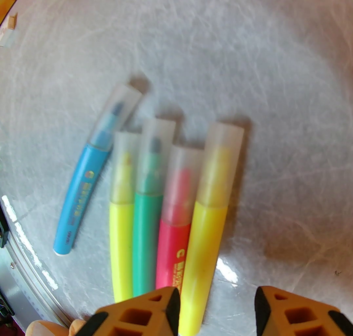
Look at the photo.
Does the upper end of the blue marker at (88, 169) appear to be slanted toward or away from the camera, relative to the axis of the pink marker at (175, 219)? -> Toward
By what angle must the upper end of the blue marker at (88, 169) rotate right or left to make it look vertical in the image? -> Turn it left by 22°
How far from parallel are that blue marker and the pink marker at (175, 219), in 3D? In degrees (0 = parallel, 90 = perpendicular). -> 26°
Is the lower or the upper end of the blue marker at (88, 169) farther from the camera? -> Lower
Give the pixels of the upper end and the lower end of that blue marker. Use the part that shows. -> (130, 86) and (60, 256)
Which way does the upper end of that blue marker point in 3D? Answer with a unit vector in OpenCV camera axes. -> [0.52, -0.81, -0.28]
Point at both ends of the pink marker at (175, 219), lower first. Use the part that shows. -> (167, 290) and (186, 147)
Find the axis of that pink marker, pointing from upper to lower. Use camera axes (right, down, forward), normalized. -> [-0.15, 0.98, 0.10]
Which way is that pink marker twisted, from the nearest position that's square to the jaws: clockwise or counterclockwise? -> Clockwise
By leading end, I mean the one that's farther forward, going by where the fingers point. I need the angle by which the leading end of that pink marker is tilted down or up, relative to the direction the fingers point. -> Up by 70°
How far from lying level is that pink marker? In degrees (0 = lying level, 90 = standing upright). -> 5°
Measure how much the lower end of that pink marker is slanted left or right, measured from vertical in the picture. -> Left by 8°
